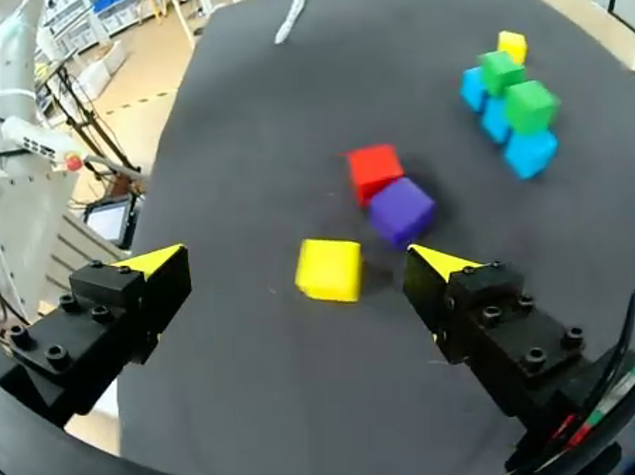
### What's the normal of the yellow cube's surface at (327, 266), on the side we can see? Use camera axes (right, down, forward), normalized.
(-0.18, -0.41, -0.89)

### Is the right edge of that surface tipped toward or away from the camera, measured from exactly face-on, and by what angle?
toward the camera by 9 degrees

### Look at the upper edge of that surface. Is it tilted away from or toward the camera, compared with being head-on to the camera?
away from the camera

